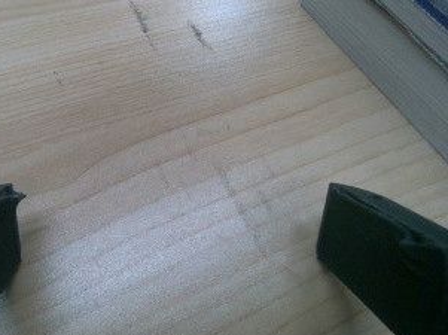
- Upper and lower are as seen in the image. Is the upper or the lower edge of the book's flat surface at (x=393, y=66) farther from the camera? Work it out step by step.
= Normal (right, down, forward): (-0.86, 0.31, -0.40)
Result: The lower edge
